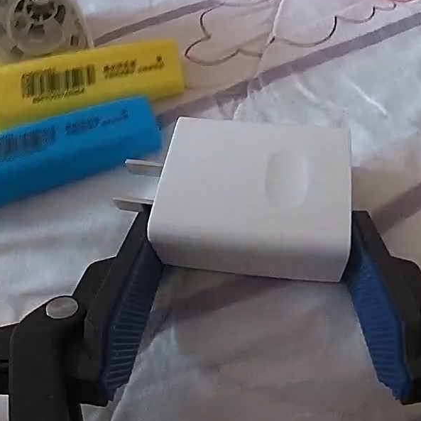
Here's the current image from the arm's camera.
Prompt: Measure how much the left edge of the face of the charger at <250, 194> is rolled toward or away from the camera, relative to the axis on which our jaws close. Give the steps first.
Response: Normal (right, down, forward): x=-0.10, y=-0.49, z=-0.86
Line between the fingertips: x=1.00, y=0.01, z=-0.08
Result: 2 degrees away from the camera

